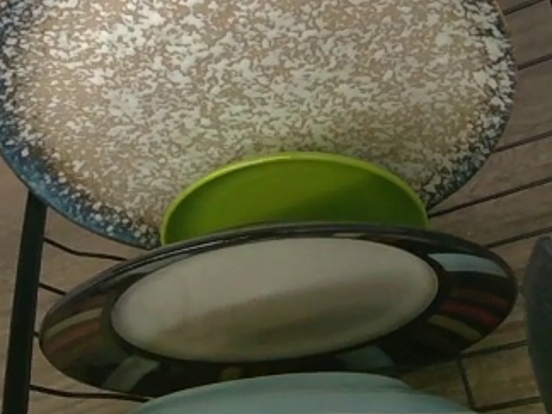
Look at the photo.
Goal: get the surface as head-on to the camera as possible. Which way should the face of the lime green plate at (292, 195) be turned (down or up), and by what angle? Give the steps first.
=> Normal (right, down, forward): (-0.01, 0.68, -0.73)
Result: Turn it up by 42°.
